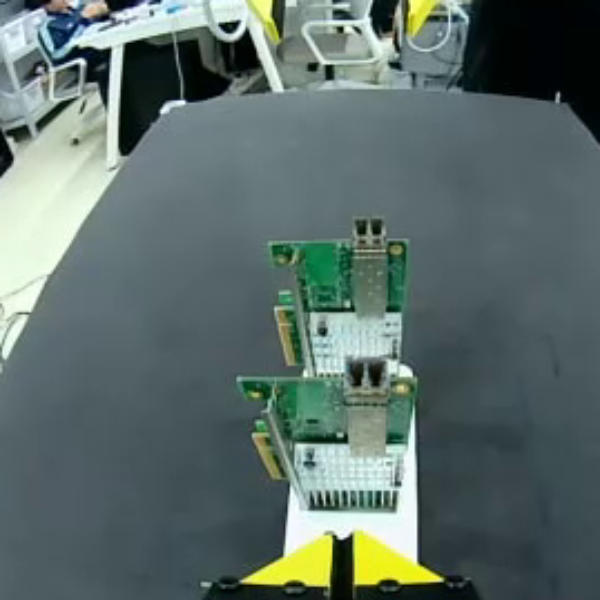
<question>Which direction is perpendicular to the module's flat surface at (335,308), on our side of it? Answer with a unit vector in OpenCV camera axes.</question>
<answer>[-0.18, 0.67, -0.72]</answer>
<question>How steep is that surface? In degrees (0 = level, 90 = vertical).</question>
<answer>86 deg</answer>
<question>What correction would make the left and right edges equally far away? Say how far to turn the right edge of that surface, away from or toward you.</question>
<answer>Turn it away from me by 10 deg</answer>
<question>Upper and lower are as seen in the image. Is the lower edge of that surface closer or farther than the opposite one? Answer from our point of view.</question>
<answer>Farther</answer>
